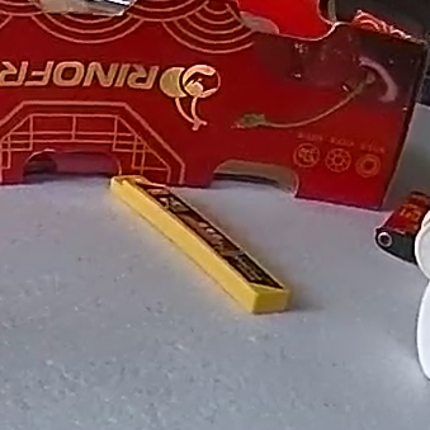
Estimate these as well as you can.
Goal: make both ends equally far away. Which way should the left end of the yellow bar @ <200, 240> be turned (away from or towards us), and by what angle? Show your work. Ends: left <115, 173>; right <281, 312>
Axis, right to left (right, down, forward): [-0.53, -0.43, 0.73]
Result: Turn it towards us by 48 deg
